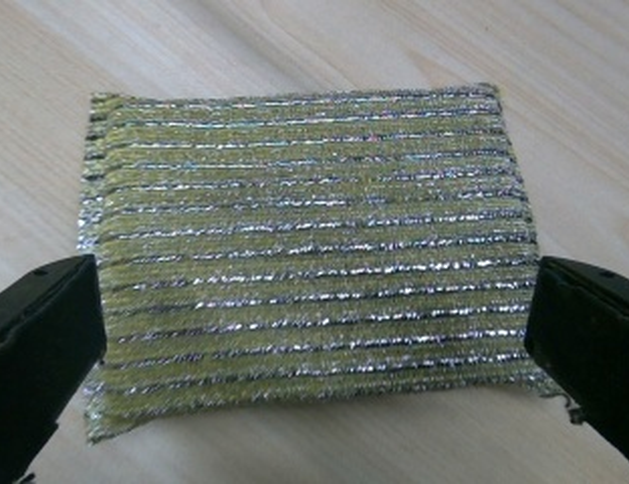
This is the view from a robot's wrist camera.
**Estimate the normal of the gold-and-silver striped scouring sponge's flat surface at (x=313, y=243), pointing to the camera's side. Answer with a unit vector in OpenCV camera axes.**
(0.15, -0.22, -0.96)

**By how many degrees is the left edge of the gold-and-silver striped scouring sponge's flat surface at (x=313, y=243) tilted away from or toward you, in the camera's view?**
toward me by 9°

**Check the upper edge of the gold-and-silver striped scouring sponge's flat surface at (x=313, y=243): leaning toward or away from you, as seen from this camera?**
away from me

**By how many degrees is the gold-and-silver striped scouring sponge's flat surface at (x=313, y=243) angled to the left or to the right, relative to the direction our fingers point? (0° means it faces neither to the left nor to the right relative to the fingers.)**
to the right by 4°

